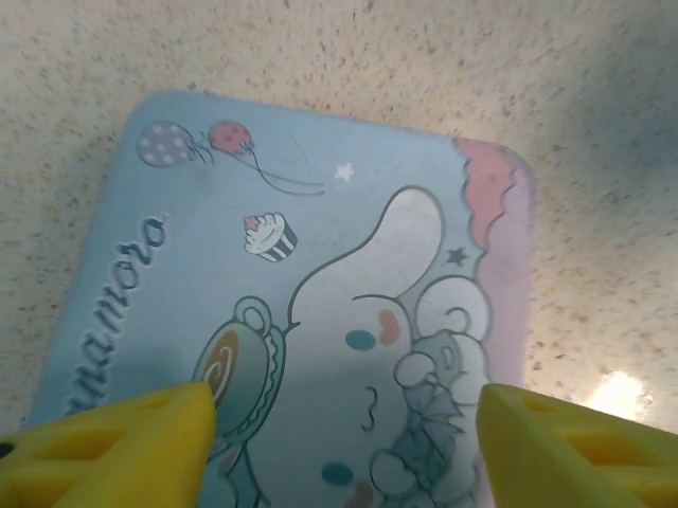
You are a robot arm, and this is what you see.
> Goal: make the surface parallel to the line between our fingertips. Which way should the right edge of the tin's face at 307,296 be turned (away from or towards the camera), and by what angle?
Turn it 3 deg towards the camera
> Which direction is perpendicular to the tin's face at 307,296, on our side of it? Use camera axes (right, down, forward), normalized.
x=0.03, y=-0.23, z=-0.97
